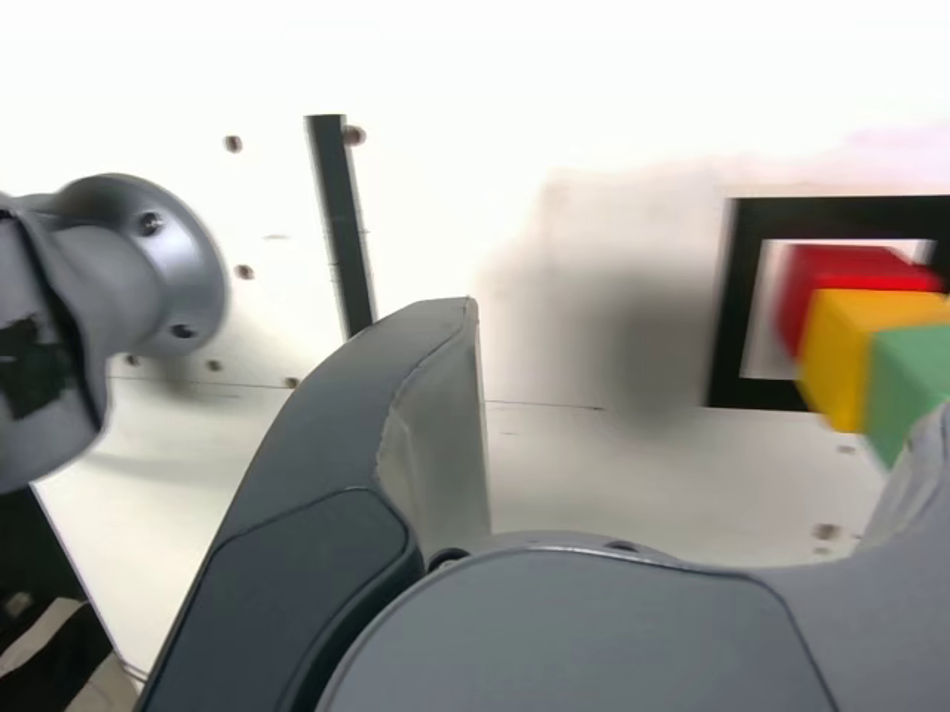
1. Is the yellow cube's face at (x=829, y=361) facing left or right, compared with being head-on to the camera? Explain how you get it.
Normal (right, down, forward): x=-0.99, y=-0.04, z=0.17
Result: Left.
